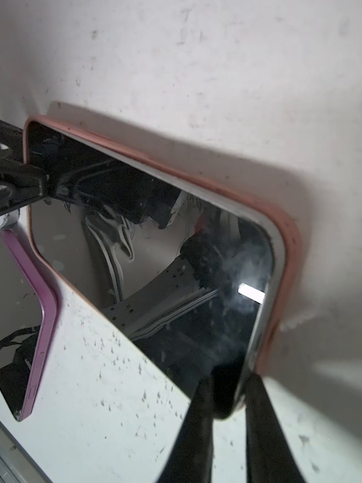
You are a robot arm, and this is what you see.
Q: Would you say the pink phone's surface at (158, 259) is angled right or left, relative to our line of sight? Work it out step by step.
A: Normal (right, down, forward): [-0.67, 0.22, -0.71]
Result: Left
